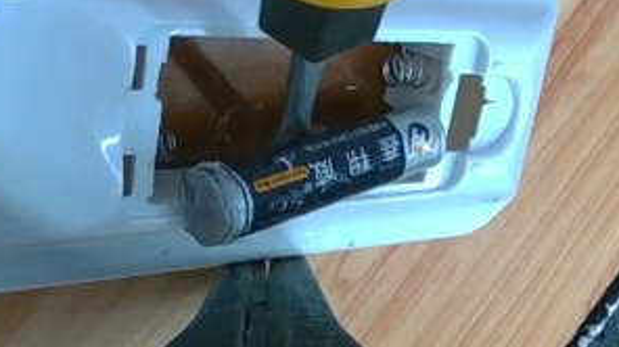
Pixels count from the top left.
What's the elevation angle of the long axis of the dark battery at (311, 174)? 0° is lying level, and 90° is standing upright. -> 1 degree.
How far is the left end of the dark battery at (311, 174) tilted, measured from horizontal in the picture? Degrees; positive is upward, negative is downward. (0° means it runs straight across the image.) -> -19
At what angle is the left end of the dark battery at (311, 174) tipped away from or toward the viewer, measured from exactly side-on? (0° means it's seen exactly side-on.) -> 30 degrees toward the viewer.
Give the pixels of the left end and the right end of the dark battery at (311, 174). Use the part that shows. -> (182, 219) and (443, 128)
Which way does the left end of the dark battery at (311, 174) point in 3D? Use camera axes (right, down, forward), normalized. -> (-0.82, 0.29, -0.49)
